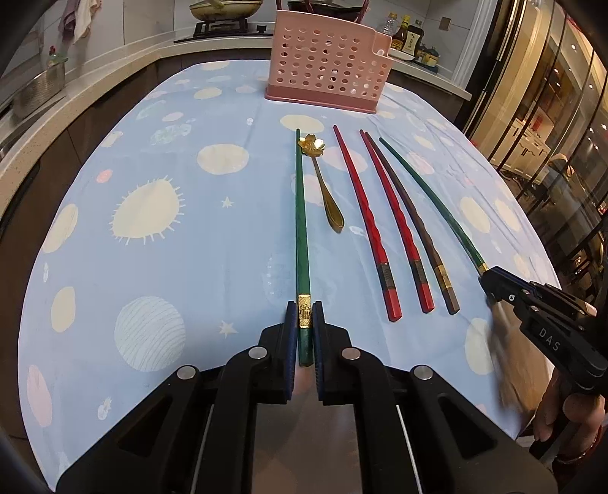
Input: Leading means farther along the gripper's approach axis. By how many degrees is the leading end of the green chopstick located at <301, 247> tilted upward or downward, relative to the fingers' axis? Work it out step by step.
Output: Ends: upper <297, 129>; lower <306, 366>
Axis, lower to upper (right, down, forward): (-0.04, -0.82, 0.57)
Fingers: (-0.01, -0.27, 0.96)
Result: 39° up
